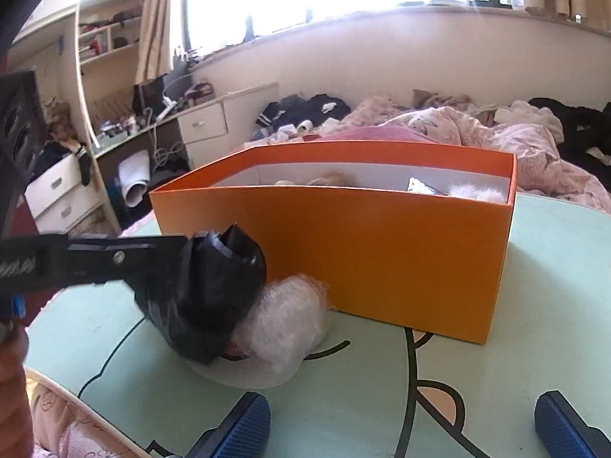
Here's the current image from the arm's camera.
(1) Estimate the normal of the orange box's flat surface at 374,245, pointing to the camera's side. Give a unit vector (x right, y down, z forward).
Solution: x=-0.54, y=0.45, z=-0.71
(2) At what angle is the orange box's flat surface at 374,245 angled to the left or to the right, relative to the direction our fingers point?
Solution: 20 deg left
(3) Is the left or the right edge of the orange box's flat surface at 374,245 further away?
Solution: left
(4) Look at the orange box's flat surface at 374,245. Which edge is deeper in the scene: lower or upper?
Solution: lower
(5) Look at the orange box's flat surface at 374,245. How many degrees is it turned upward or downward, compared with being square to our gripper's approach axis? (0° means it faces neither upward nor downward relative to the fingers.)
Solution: 27 deg down
